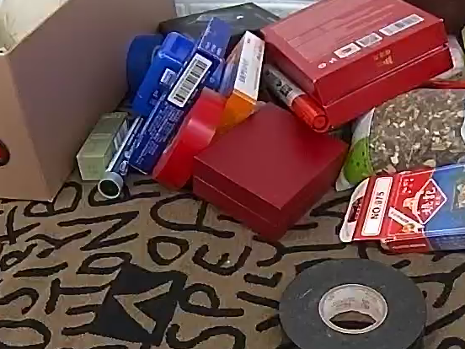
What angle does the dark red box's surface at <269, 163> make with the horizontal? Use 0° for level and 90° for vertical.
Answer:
13 degrees.
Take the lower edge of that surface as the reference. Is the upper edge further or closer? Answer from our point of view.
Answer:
Further.
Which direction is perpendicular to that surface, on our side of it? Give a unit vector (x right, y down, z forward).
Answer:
(0.06, -0.72, -0.70)
